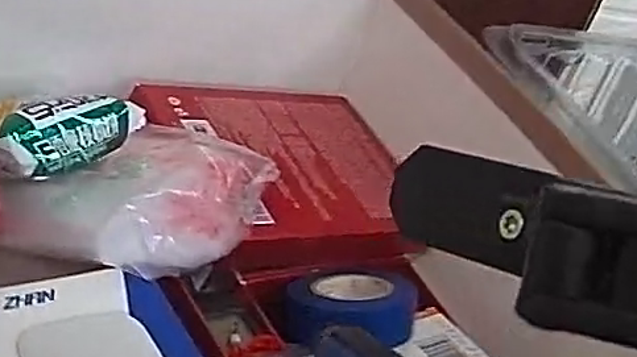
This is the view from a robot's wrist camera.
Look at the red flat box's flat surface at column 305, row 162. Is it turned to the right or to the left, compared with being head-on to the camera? Right.
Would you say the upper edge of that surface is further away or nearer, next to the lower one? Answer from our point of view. Further away.
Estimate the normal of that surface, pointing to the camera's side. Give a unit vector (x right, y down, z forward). x=0.47, y=-0.72, z=-0.51
